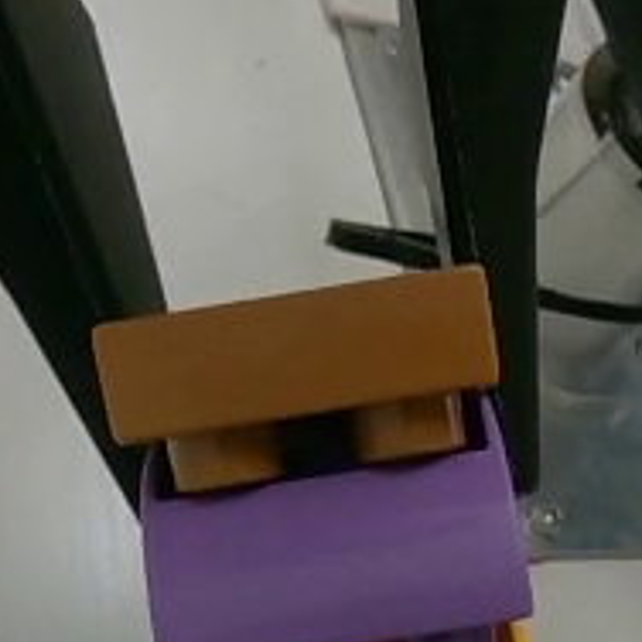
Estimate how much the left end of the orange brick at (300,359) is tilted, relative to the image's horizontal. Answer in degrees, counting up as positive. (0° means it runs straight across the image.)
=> -10
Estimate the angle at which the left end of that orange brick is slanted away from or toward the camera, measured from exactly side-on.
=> 2 degrees away from the camera
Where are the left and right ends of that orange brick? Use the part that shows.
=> (105,393) and (491,326)
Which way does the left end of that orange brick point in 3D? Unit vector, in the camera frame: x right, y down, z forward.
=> (-0.98, 0.18, 0.02)
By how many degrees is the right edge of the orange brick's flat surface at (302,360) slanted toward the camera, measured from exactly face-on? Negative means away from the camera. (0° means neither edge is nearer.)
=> 3
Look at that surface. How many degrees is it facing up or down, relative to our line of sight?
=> 3 degrees up
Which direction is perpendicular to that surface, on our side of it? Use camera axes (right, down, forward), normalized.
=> (-0.04, -0.08, -1.00)
